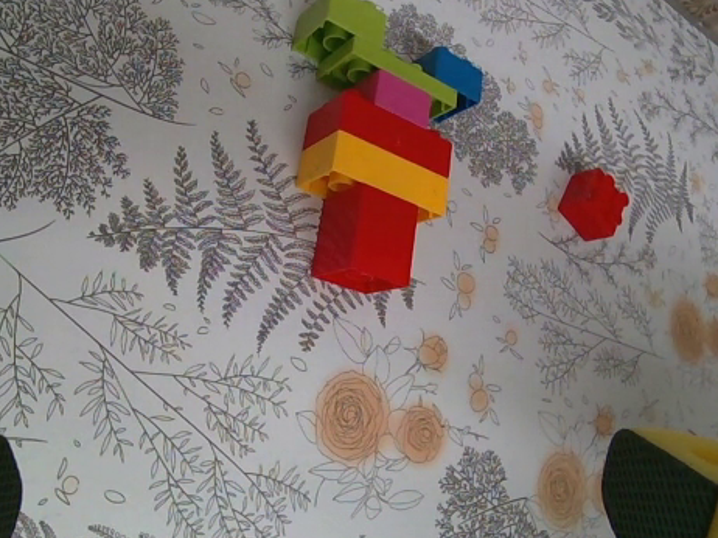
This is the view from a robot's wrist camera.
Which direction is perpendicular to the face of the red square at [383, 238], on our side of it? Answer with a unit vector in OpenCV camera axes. x=0.55, y=-0.12, z=-0.83
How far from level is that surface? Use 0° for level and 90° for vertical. 2°
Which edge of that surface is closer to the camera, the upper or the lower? lower
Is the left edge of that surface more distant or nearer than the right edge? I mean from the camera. nearer
